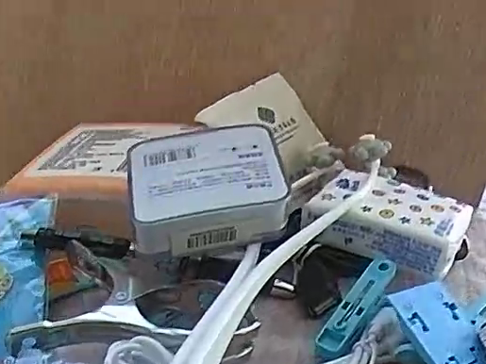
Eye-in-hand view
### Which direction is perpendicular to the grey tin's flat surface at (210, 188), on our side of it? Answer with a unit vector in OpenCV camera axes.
(0.02, -0.78, -0.62)

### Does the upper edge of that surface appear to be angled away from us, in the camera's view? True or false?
True.

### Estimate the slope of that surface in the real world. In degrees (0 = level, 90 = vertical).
11°.

